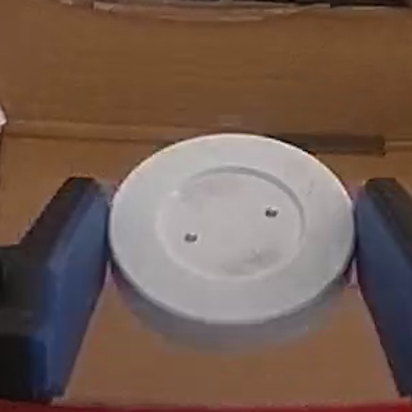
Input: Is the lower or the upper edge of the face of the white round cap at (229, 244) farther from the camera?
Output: Upper
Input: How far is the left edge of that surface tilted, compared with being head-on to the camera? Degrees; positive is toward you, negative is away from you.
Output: -1
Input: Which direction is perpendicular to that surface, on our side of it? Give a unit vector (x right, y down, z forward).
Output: (-0.03, -0.57, -0.82)
